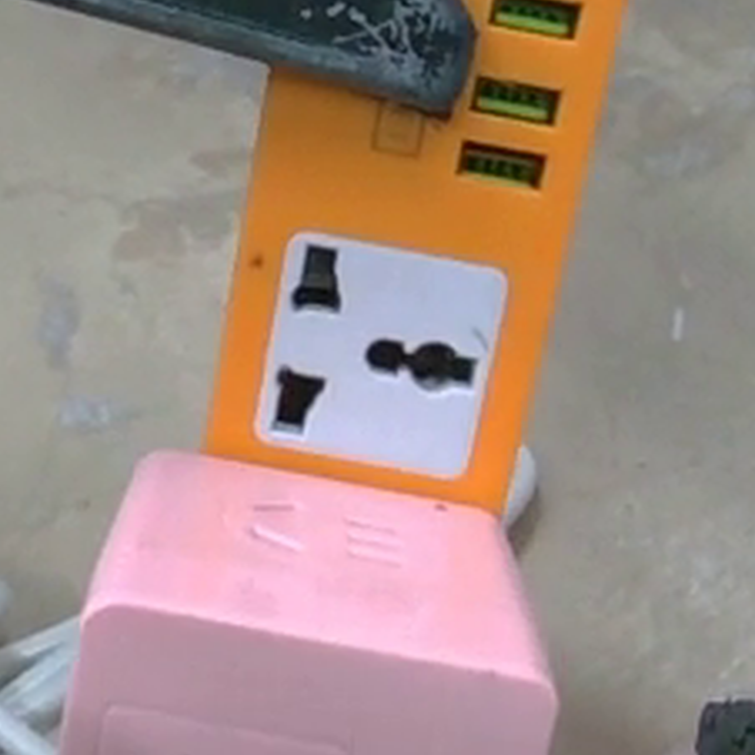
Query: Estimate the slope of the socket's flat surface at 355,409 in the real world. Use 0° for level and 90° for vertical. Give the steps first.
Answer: Normal (right, down, forward): [0.03, 0.23, -0.97]
Up: [-0.25, -0.60, -0.76]
Result: 54°.
